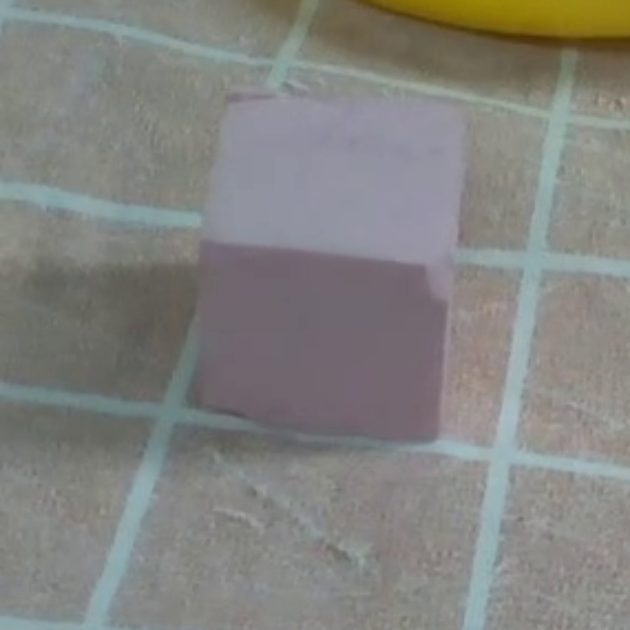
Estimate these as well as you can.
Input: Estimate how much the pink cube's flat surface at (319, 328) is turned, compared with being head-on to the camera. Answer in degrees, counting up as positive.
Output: -45
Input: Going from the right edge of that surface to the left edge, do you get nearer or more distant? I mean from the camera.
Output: More distant.
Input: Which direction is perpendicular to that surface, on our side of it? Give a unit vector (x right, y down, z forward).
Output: [-0.19, 0.69, -0.70]
